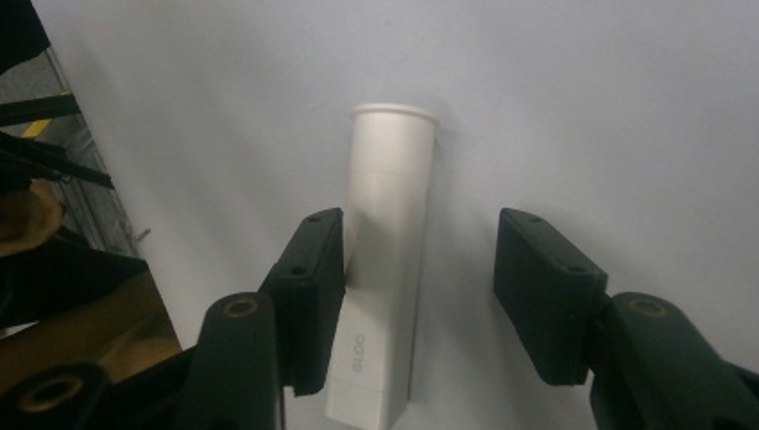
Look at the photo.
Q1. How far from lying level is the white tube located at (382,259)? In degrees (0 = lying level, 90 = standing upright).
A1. 3 degrees

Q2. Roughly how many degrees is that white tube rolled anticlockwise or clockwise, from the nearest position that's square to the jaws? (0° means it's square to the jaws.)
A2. Clockwise by 5 degrees

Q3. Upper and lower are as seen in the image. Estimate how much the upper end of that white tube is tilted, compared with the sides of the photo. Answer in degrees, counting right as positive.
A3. 5

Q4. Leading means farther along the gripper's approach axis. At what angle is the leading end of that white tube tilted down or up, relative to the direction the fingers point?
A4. Up by 73 degrees

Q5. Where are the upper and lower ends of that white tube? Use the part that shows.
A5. (395,104) and (367,428)

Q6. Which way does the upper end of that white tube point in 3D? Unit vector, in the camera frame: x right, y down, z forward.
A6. x=0.09, y=-1.00, z=-0.01

